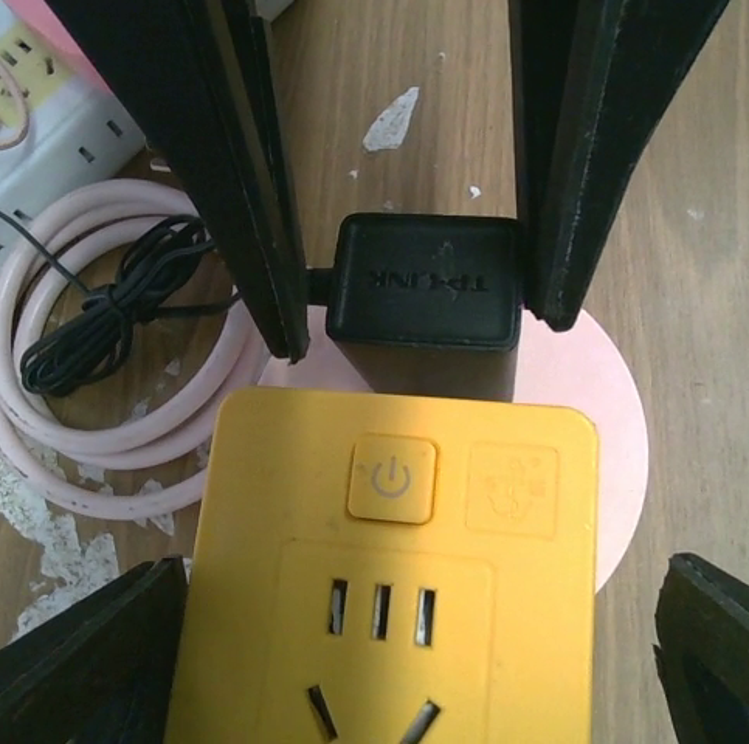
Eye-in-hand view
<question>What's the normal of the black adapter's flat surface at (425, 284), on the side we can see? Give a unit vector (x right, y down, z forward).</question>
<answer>[-0.17, -0.25, -0.95]</answer>
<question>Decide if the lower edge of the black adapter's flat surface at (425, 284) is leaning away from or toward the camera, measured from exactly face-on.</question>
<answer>toward</answer>
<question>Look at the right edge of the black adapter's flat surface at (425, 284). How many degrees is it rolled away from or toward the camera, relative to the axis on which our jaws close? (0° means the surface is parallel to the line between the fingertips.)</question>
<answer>toward by 5°</answer>
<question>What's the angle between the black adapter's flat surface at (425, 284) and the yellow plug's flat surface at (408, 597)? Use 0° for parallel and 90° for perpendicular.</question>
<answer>1°</answer>
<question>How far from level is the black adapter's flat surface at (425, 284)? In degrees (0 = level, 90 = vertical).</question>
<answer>1°</answer>
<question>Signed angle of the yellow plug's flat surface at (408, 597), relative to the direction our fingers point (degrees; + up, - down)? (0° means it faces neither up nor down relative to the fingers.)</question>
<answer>40</answer>
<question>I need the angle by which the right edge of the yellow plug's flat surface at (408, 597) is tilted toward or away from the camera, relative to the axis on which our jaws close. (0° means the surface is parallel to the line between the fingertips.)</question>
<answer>toward by 4°</answer>
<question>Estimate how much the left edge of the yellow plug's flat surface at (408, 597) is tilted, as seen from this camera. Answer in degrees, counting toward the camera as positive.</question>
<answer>-6</answer>
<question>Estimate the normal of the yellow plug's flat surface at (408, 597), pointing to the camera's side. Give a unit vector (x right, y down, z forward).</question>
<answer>[-0.16, -0.26, -0.95]</answer>
